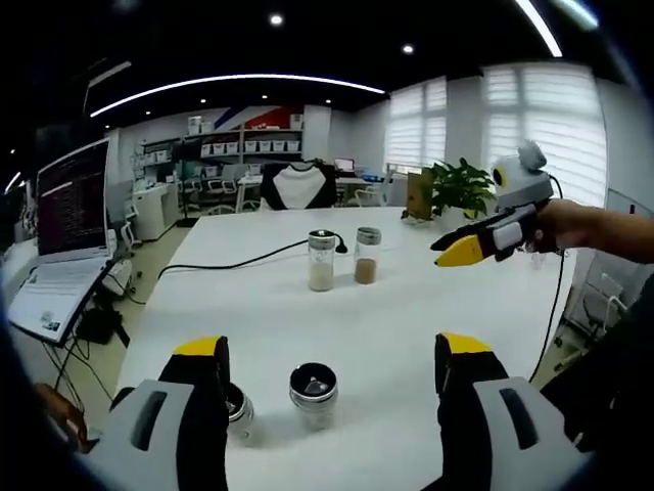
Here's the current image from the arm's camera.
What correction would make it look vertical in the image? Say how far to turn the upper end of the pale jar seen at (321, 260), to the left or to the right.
turn it left by 1°
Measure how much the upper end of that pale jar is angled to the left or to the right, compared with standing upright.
left by 1°
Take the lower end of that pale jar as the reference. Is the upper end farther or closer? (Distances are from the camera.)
closer
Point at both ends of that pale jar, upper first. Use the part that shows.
(321, 230) and (320, 291)
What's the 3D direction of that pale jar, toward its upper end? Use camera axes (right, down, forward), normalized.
[0.03, -0.93, -0.36]
